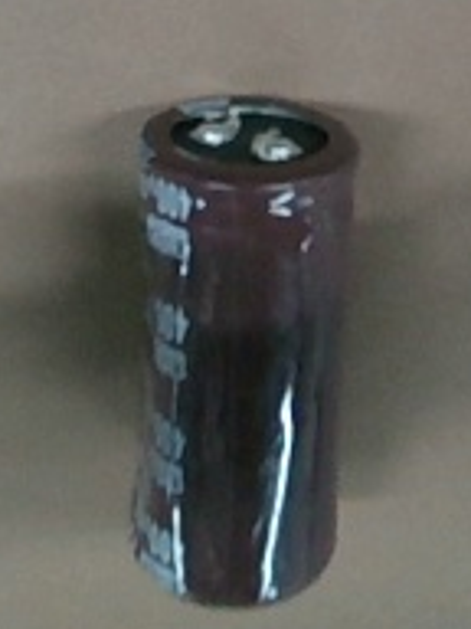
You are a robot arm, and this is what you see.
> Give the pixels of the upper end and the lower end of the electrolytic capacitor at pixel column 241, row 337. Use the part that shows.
column 250, row 97 and column 231, row 607
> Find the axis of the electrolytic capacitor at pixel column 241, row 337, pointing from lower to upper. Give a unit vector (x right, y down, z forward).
[0.03, -0.87, -0.49]
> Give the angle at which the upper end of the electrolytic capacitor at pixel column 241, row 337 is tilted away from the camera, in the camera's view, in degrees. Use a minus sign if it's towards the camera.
-31
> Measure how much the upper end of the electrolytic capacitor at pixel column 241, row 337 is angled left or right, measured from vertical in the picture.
Right by 2 deg
